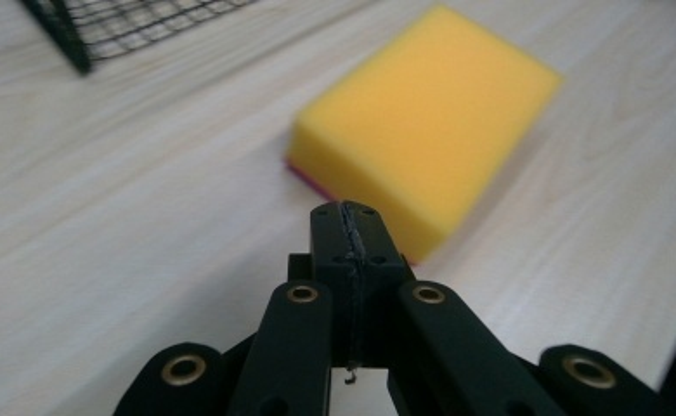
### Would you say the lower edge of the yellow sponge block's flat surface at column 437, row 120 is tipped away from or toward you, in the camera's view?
Toward me

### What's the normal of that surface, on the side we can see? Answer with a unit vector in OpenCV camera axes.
[0.18, -0.44, -0.88]

